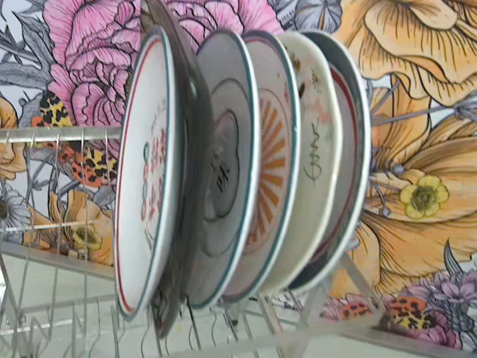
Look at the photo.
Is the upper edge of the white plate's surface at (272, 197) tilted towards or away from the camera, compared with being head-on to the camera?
Away.
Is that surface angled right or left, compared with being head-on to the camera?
Left.
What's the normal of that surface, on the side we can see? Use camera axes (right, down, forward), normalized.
[-0.88, -0.16, -0.44]
